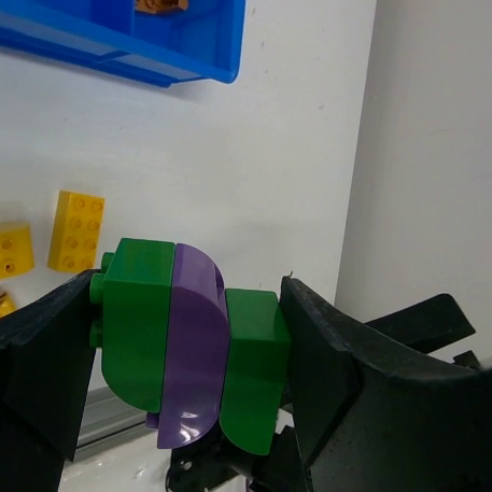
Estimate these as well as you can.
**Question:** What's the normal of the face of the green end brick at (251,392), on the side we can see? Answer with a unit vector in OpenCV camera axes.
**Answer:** [0.09, 0.43, -0.90]

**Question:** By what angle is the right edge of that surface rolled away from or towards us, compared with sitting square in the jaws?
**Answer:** away by 1°

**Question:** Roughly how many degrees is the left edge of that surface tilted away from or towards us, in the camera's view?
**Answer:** towards by 7°

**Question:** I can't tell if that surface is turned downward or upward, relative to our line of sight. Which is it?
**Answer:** down

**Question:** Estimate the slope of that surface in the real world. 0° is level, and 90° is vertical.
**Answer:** 46°

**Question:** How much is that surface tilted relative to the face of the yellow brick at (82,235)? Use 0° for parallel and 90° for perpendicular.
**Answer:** 45°

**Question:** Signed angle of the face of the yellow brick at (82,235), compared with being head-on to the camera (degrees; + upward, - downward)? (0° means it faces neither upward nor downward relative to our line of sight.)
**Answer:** -8

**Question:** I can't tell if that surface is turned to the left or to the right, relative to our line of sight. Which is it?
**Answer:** right

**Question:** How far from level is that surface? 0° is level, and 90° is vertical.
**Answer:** 2°

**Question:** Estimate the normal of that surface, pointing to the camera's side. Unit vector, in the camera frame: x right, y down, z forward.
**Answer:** [0.75, 0.14, -0.65]

